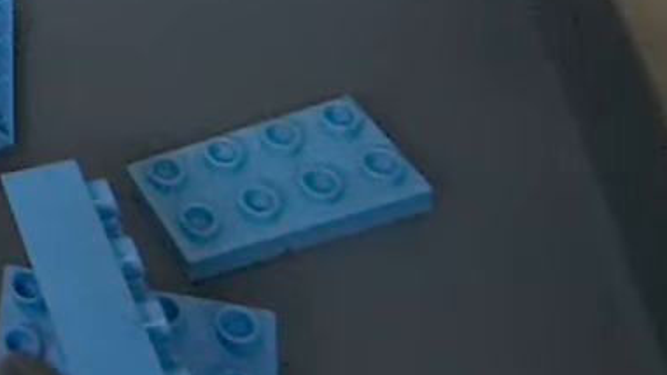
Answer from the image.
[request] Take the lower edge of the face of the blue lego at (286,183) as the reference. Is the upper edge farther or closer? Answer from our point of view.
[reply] farther
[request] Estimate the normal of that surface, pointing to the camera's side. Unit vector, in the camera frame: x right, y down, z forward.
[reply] (0.05, -0.57, -0.82)
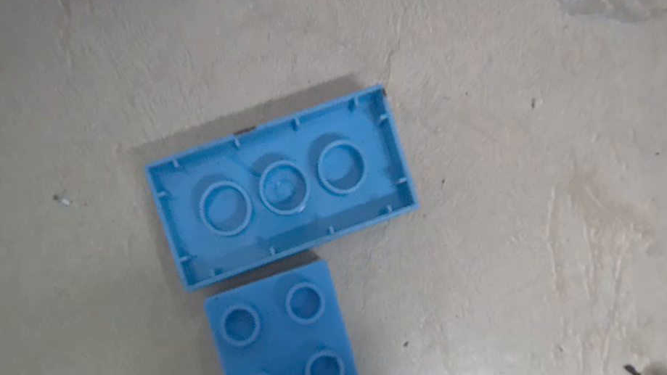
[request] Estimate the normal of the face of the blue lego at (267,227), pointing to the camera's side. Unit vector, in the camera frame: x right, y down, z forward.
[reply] (0.08, -0.05, -1.00)
